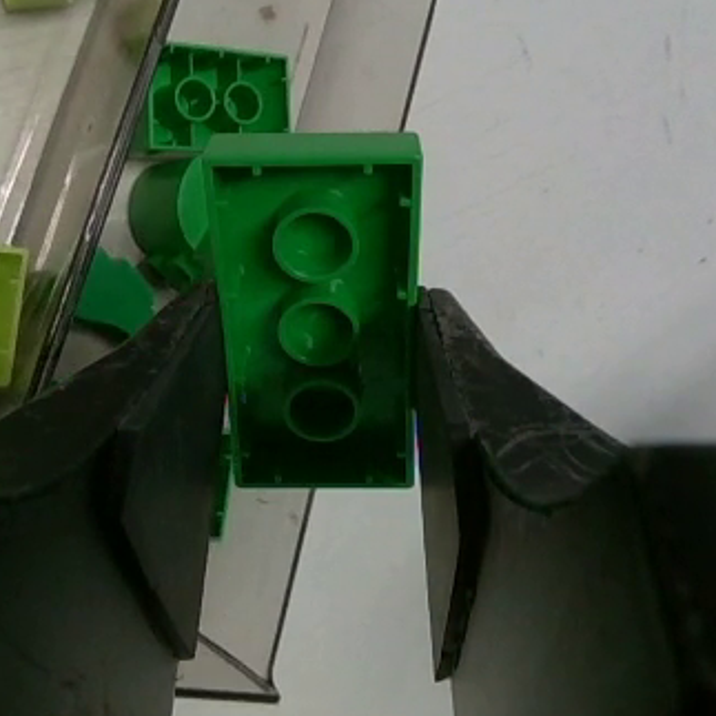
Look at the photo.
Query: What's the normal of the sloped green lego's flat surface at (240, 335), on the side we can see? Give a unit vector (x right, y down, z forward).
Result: [0.04, 0.55, -0.84]
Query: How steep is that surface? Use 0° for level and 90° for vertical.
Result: 43°
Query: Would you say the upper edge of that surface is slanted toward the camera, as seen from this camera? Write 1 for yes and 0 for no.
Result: 1
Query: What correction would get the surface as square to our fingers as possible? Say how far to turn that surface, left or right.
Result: turn it 3° left
